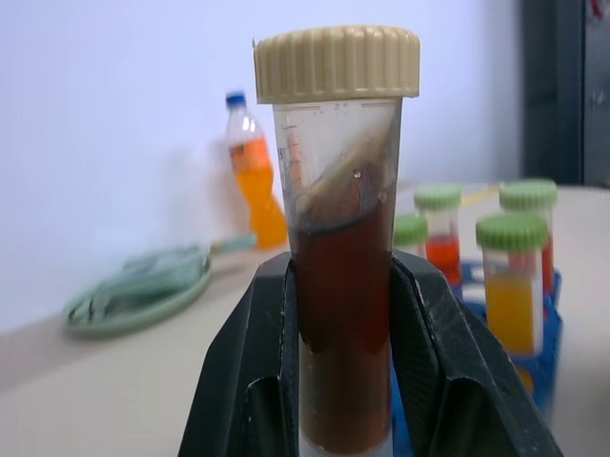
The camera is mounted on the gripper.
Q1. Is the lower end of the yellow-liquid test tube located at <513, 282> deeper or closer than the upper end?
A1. Deeper

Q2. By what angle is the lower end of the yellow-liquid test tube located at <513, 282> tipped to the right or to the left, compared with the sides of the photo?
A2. 3 degrees to the right

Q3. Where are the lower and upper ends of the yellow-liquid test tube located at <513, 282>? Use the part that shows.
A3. <517, 355> and <510, 213>

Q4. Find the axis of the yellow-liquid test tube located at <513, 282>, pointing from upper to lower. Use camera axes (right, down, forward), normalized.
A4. (0.22, 0.93, 0.30)

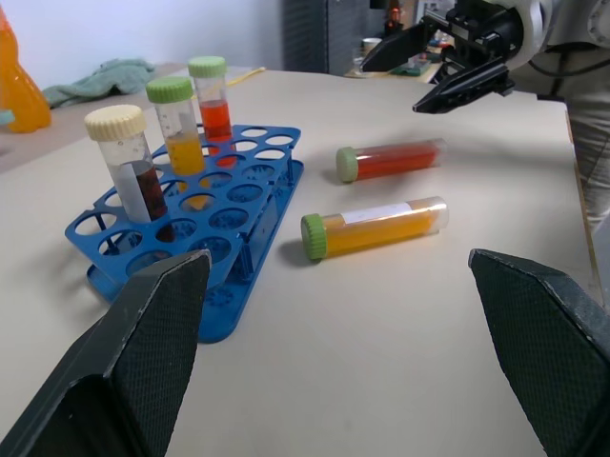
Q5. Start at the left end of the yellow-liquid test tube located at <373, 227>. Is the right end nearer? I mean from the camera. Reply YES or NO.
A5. NO

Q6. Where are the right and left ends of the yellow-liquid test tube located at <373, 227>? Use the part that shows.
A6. <448, 212> and <303, 241>

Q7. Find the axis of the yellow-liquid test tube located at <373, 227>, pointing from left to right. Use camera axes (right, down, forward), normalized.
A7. (0.95, -0.18, 0.26)

